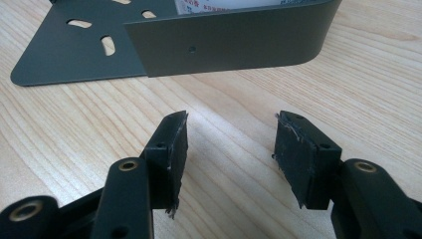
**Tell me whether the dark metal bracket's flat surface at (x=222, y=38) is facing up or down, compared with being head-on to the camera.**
down

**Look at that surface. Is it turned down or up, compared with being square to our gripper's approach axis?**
down

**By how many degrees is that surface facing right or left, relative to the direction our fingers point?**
right by 3 deg

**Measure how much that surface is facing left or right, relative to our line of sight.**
right by 5 deg

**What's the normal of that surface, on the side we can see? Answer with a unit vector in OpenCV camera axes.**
x=0.04, y=0.86, z=-0.50

